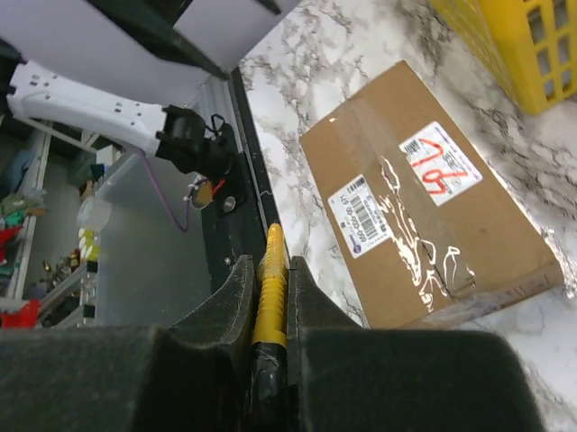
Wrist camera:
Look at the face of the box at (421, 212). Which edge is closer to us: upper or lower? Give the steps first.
Normal (right, down, forward): x=-0.61, y=-0.31, z=-0.72
Result: Lower
